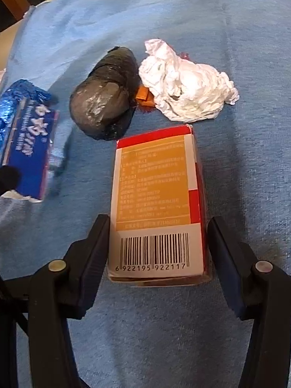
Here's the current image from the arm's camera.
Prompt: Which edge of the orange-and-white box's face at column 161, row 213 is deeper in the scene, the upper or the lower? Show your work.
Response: Normal (right, down, forward): (-0.35, -0.39, -0.85)
Result: The upper edge.

